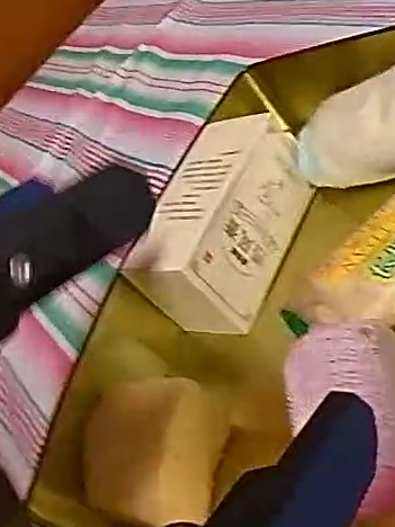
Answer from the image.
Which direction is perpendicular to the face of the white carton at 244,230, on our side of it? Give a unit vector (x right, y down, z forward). x=0.62, y=-0.01, z=-0.78
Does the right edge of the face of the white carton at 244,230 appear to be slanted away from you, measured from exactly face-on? yes
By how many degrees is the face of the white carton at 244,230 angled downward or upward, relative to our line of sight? 3° upward
